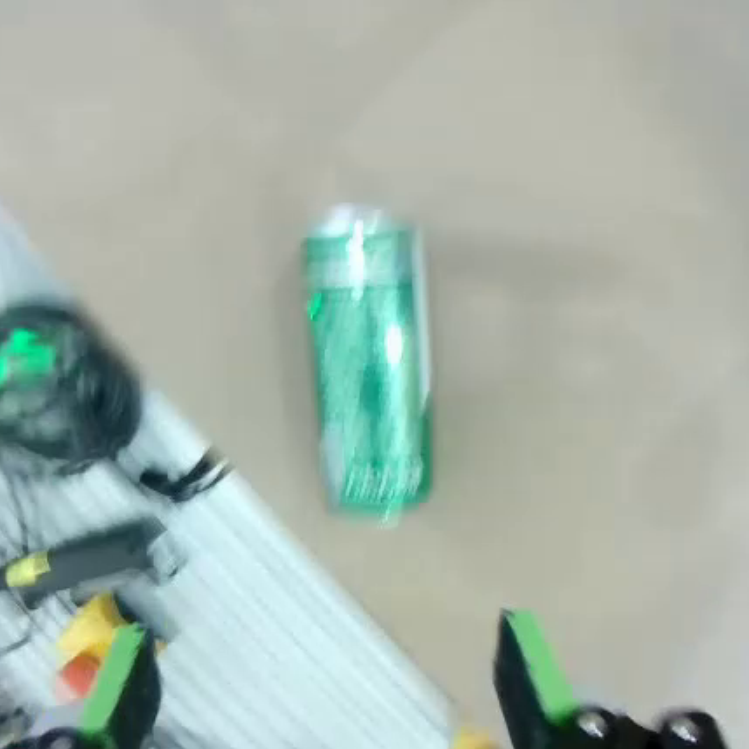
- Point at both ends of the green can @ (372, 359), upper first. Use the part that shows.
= (358, 204) and (383, 514)
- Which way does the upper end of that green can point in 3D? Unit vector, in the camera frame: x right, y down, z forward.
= (-0.08, -0.98, -0.18)
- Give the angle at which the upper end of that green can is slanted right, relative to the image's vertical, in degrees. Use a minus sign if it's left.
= -5
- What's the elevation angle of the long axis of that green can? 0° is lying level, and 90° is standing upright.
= 0°
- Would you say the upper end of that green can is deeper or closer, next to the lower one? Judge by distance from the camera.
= closer
